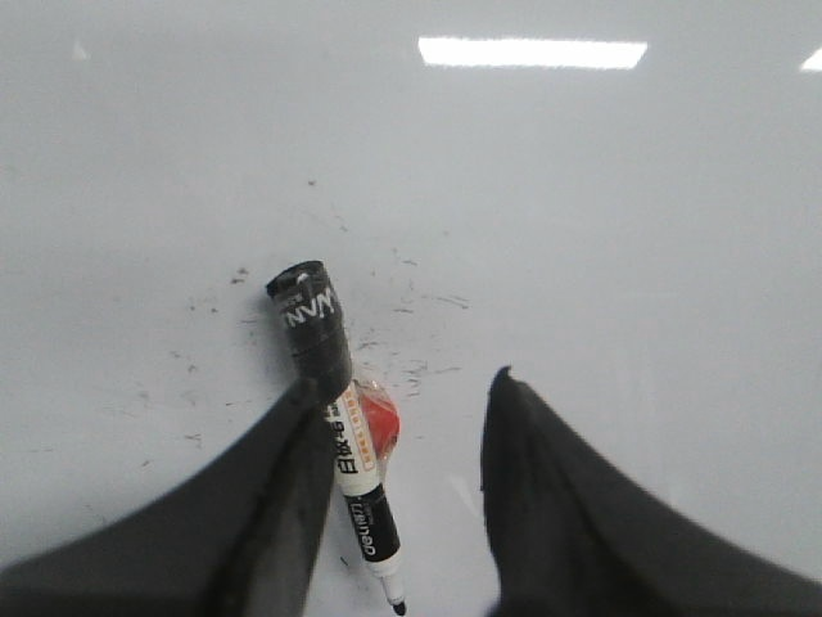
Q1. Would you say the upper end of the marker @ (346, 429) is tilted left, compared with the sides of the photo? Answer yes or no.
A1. yes

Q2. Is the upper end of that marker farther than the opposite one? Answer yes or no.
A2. no

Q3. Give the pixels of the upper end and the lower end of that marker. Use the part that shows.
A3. (300, 263) and (399, 616)

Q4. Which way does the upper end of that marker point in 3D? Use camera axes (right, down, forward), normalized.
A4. [-0.21, -0.91, -0.36]

